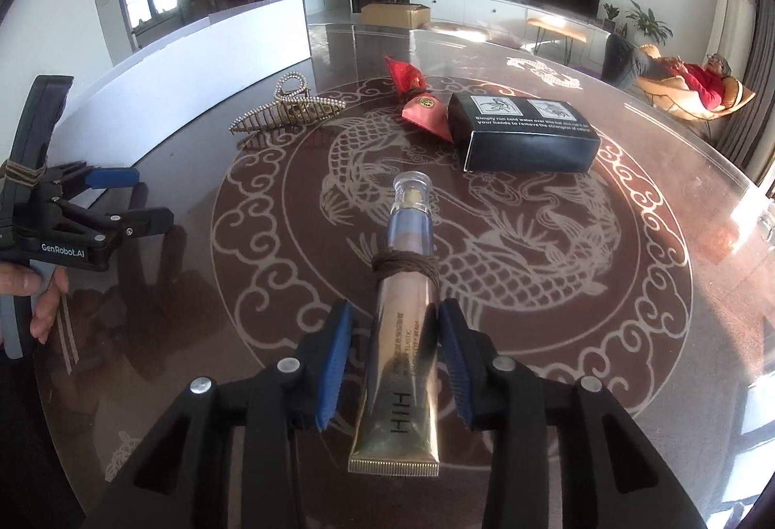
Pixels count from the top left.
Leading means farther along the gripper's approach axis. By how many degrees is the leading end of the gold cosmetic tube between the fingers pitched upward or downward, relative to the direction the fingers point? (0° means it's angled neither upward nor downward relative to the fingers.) 39 degrees up
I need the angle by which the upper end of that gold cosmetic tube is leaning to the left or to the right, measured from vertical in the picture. 4 degrees right
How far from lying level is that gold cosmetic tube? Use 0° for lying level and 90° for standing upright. 2 degrees
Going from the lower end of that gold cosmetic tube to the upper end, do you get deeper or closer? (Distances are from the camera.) Deeper
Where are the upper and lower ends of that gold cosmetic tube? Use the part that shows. x=413, y=172 and x=392, y=476
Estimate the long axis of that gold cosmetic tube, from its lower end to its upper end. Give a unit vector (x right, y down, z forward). [0.09, -0.86, 0.50]
